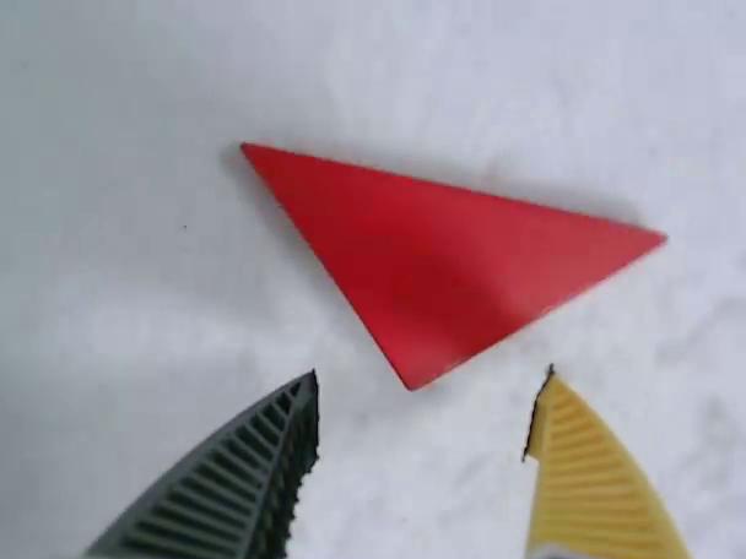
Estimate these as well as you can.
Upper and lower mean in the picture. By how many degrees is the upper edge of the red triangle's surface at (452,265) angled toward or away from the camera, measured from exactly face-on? Toward by 9°.
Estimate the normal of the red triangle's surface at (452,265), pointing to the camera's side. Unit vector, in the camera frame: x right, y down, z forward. [0.06, 0.17, -0.98]
